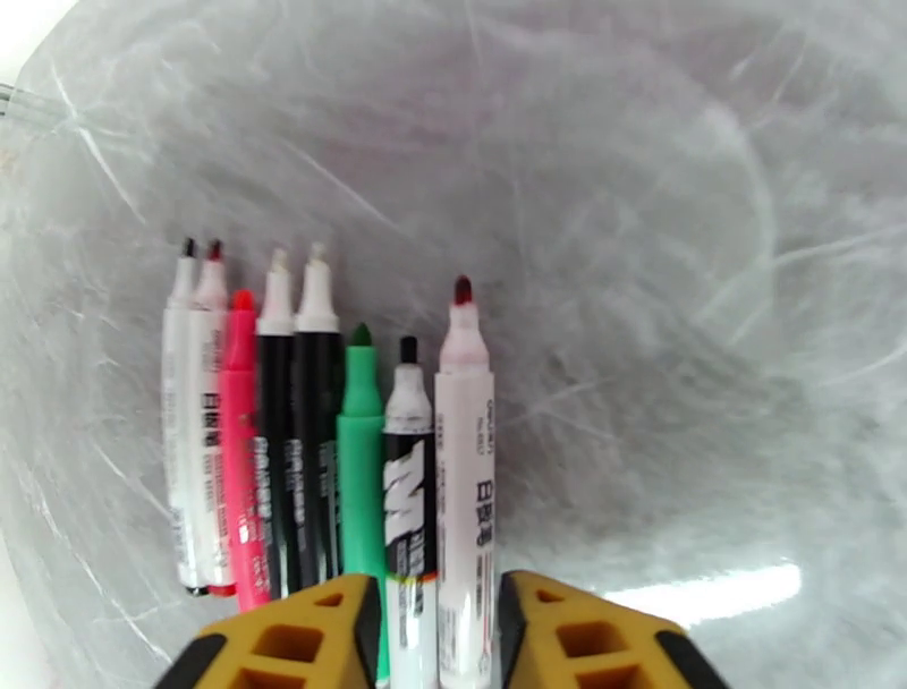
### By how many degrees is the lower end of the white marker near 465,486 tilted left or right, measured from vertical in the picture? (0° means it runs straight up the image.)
1° right

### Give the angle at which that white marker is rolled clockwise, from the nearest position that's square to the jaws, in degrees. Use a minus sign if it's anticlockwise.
-1

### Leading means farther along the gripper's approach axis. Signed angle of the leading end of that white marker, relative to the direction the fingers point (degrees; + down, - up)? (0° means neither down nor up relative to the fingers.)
-60

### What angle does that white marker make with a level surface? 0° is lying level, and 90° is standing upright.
4°

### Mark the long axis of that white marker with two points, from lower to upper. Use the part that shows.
466,688 and 461,277

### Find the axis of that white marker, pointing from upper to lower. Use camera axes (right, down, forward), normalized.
x=0.02, y=1.00, z=-0.08

